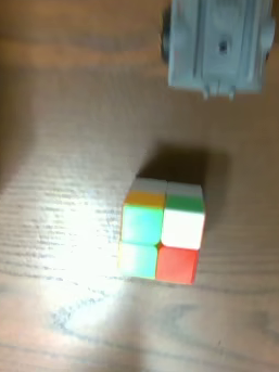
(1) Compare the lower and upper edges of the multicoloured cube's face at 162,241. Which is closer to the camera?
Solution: upper
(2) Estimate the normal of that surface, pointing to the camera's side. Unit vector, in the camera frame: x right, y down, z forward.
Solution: x=-0.14, y=0.31, z=-0.94
